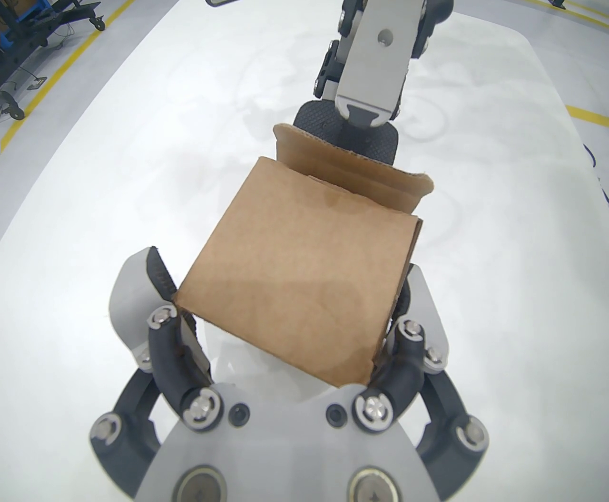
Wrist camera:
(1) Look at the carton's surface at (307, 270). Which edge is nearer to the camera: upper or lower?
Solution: Lower
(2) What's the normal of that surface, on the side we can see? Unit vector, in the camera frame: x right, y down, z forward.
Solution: x=0.09, y=-0.41, z=-0.91
